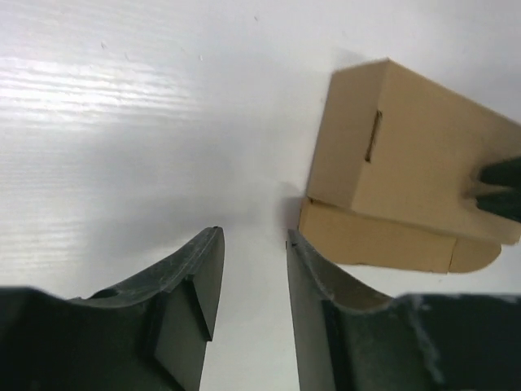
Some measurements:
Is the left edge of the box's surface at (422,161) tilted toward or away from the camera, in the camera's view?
Toward the camera
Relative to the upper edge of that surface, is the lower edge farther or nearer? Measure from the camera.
Farther
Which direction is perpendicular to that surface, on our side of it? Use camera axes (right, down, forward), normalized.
x=0.33, y=0.18, z=-0.93
